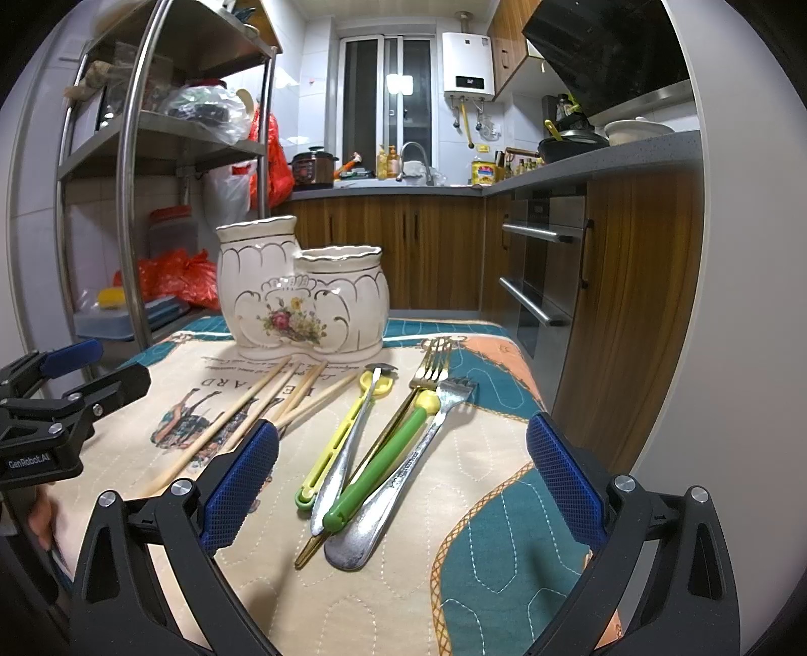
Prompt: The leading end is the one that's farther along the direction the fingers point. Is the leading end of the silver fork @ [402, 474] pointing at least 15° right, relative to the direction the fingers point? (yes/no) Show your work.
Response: Ends: upper [462, 375]; lower [337, 568]
Axis, lower to upper (right, down, forward): (0.41, -0.31, 0.85)
Fingers: (0.00, -0.24, 0.97)
Result: yes

